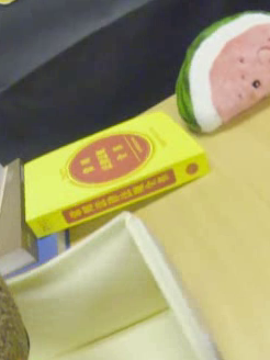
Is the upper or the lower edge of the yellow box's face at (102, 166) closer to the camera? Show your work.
Normal (right, down, forward): [-0.24, -0.74, -0.63]
Result: the lower edge
